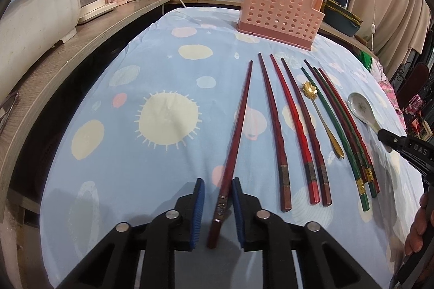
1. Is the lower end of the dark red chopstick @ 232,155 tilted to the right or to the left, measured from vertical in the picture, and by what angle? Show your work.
Ends: lower 210,248; upper 251,60
Result: Left by 12°.
